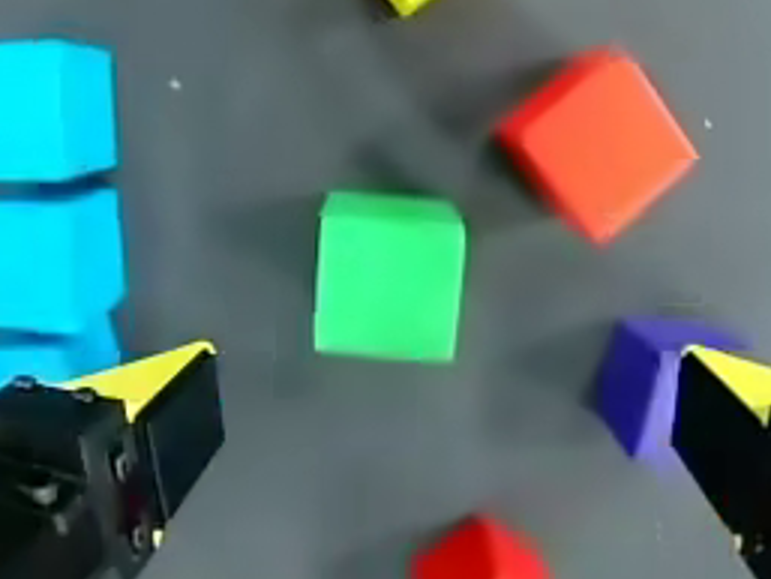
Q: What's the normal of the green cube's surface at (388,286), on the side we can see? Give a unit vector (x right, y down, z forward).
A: [0.04, 0.28, -0.96]
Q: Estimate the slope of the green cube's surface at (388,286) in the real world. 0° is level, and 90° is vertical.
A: 2°
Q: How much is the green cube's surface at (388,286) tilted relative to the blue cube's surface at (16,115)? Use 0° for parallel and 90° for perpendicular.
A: 2°
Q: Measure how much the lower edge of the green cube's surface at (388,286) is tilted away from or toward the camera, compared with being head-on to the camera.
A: away by 16°
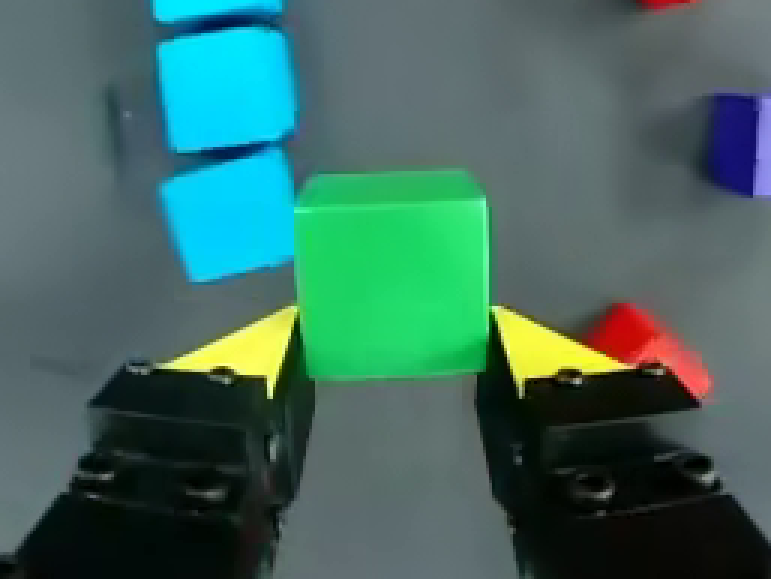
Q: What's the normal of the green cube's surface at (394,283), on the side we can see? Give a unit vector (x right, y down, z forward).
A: [0.01, 0.29, -0.96]
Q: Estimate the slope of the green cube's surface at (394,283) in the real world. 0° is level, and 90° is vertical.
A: 5°
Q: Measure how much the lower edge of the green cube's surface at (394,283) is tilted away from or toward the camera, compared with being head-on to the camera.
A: away by 16°
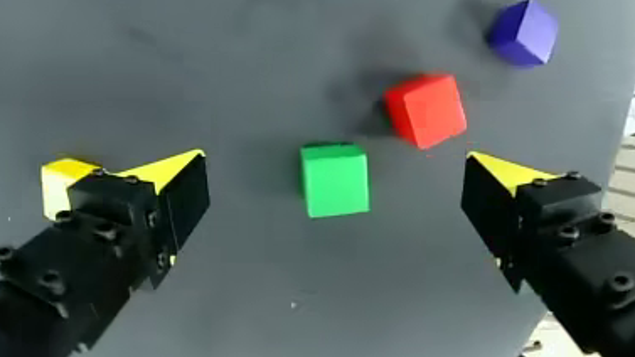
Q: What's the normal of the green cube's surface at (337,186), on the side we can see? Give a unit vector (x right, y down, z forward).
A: [0.12, 0.26, -0.96]
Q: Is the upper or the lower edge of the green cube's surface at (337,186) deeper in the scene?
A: lower
